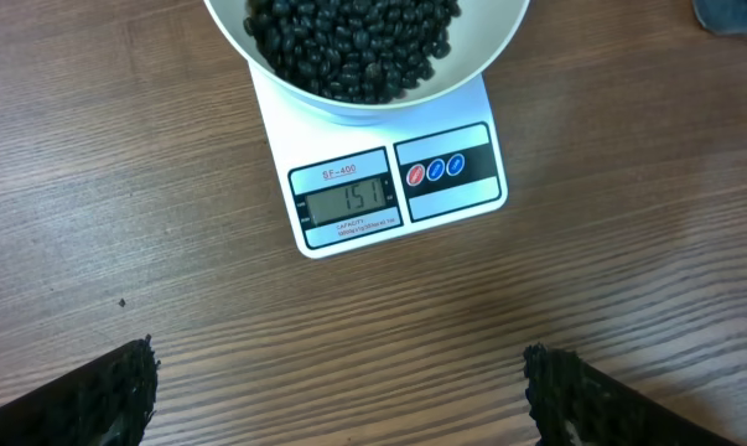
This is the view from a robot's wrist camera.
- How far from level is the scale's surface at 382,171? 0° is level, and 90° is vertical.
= 6°
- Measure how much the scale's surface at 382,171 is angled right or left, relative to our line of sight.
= 10° right
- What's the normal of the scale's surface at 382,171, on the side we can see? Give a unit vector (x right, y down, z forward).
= x=0.16, y=0.09, z=-0.98
